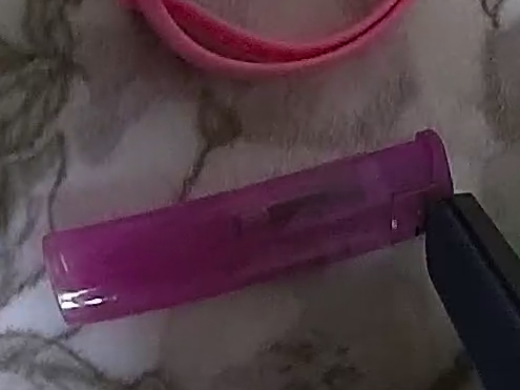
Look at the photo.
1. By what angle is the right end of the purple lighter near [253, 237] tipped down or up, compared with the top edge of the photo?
up by 15°
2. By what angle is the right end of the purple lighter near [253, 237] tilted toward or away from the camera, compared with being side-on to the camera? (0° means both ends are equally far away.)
away from the camera by 2°
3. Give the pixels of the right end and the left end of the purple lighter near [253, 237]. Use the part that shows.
[453, 174] and [50, 285]
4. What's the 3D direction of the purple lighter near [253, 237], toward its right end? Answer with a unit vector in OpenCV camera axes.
[0.96, -0.27, 0.06]
